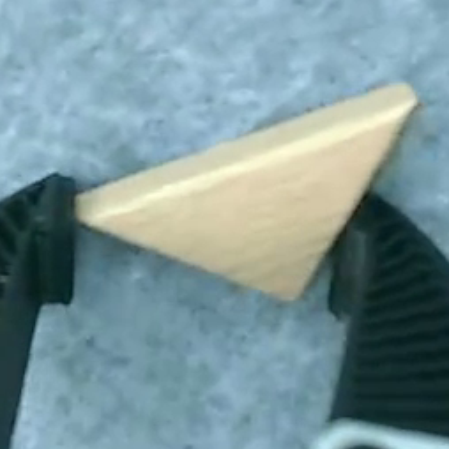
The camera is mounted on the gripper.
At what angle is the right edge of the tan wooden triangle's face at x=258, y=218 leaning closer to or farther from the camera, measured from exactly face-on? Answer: Farther from the camera by 6 degrees
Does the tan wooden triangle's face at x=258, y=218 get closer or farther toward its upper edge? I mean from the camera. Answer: Closer
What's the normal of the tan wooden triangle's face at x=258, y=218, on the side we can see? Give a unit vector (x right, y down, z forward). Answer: (0.05, 0.60, -0.80)
